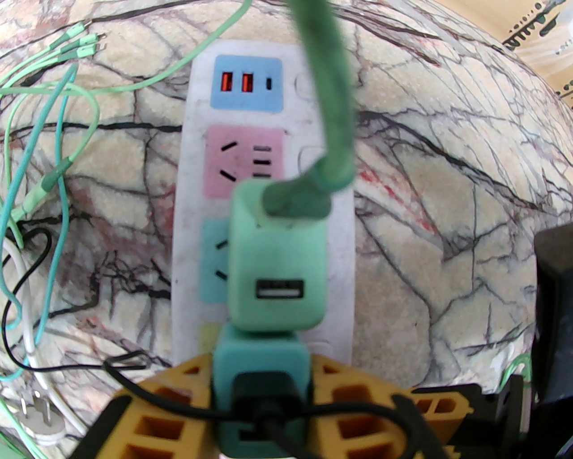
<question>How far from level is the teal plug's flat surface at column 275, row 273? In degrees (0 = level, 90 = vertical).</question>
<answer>3°</answer>
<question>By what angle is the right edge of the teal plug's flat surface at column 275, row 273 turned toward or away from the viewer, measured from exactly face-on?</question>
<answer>7° away</answer>
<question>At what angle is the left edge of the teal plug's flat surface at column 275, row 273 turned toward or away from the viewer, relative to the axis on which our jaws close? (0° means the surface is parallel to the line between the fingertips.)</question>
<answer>2° toward</answer>
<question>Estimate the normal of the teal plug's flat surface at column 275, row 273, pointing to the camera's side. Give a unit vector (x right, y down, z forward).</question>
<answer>(0.16, -0.10, -0.98)</answer>
